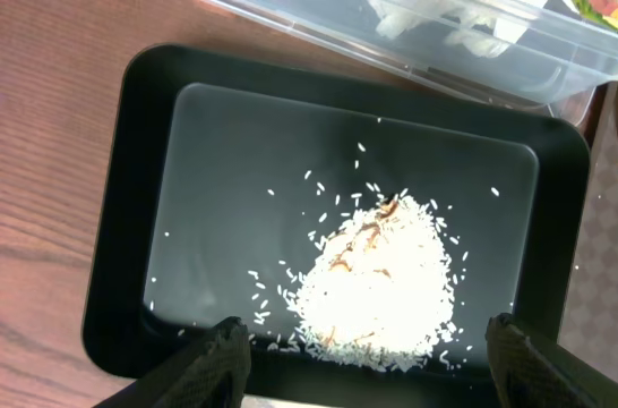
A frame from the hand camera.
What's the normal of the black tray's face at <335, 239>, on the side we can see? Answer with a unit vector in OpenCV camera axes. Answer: [-0.09, 0.02, -1.00]
